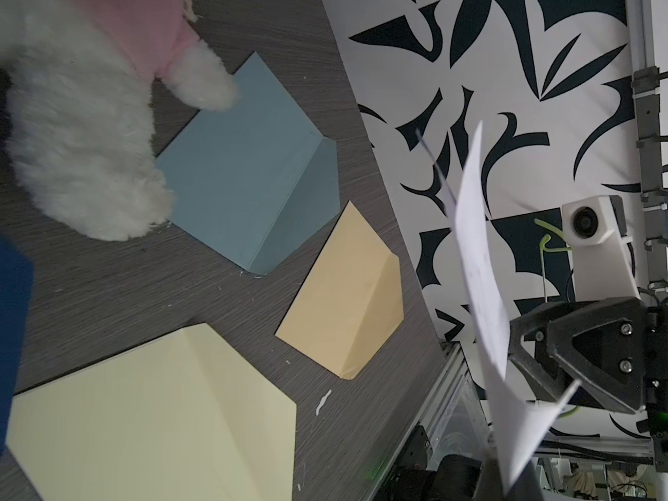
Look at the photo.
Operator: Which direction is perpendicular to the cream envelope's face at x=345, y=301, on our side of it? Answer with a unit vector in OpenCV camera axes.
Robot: x=0.70, y=-0.15, z=-0.70
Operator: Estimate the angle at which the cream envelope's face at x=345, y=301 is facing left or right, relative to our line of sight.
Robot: 46 degrees right.
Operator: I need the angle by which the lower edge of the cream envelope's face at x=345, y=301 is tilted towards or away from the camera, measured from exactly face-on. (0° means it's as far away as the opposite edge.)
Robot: 7 degrees towards.
